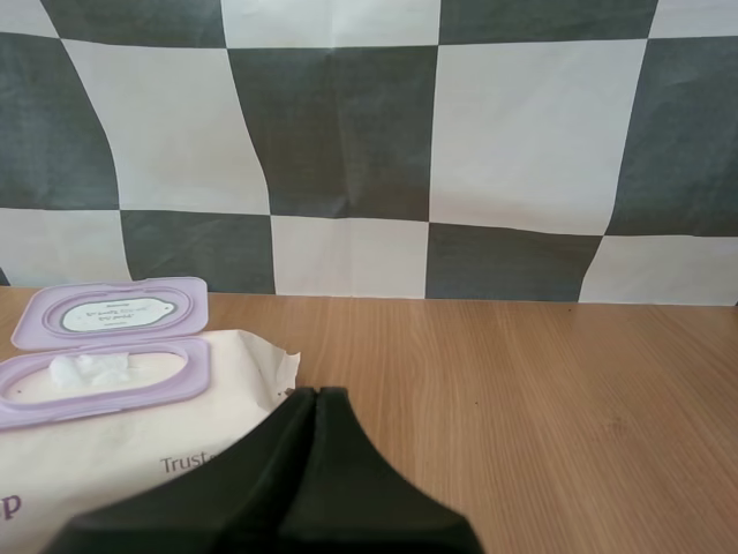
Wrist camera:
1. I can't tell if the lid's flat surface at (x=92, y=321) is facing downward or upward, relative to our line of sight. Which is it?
Up
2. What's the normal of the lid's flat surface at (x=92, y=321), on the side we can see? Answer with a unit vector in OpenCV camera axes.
[0.15, -0.84, -0.52]
